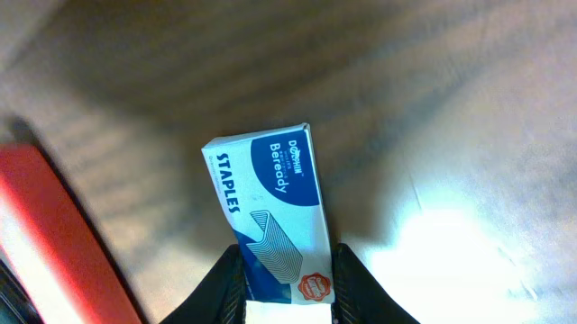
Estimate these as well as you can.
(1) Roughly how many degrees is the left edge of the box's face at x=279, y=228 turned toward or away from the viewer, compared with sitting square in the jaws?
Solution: Away by 5°.
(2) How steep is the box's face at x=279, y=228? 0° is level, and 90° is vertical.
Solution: 3°.
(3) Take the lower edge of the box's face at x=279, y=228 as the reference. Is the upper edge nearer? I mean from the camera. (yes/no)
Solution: Yes.
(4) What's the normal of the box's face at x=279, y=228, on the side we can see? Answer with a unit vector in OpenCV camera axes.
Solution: x=-0.08, y=0.25, z=-0.96
